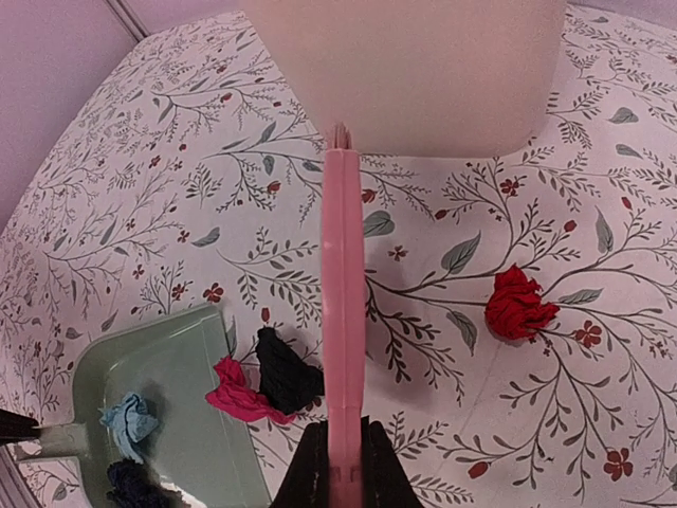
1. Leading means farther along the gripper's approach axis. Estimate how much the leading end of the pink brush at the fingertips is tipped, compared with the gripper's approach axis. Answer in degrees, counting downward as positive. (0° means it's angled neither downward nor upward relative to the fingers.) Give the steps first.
Ends: upper [340, 125]; lower [344, 507]
Axis, lower to upper (right, down, forward): [-0.01, -0.99, 0.15]
Fingers: [0.00, -0.43, 0.90]
Result: -56
